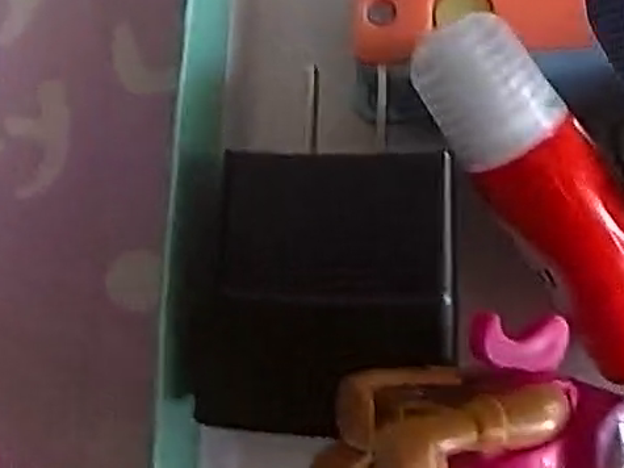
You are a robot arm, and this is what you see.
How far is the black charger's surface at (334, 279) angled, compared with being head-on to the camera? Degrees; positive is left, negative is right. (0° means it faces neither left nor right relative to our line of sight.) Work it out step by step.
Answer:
Normal (right, down, forward): [-0.21, -0.03, -0.98]
Result: 10
